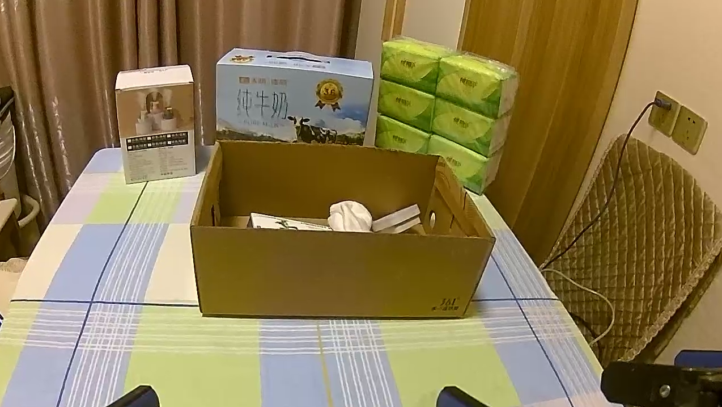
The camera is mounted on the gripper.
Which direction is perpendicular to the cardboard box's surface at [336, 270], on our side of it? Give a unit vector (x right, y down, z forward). x=0.15, y=0.54, z=-0.83
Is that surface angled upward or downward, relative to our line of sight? Down
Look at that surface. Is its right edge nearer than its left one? No
